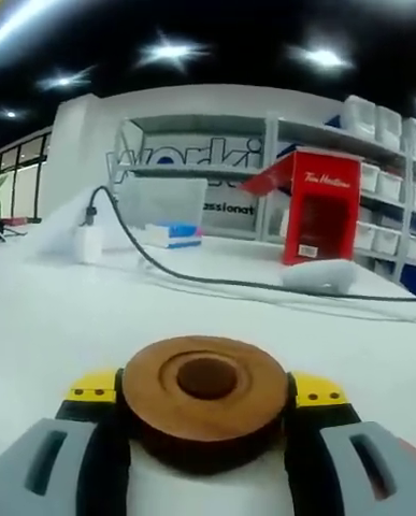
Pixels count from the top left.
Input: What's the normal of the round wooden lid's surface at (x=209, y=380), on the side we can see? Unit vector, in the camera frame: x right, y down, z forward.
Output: [0.04, -0.95, -0.32]
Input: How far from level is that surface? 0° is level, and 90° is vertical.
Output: 8 deg.
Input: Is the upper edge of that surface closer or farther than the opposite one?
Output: Farther.
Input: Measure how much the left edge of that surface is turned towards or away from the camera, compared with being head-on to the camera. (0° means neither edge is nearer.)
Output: Towards by 3 deg.
